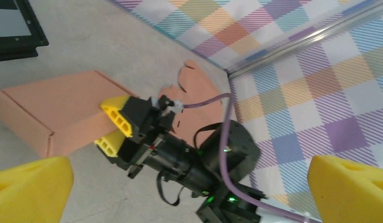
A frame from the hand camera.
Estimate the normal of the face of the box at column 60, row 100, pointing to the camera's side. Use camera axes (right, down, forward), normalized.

x=0.33, y=-0.83, z=-0.46

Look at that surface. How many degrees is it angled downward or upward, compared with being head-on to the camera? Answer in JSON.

{"direction": "up", "degrees": 58}

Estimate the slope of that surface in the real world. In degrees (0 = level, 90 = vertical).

40 degrees

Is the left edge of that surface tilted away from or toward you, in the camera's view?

Toward

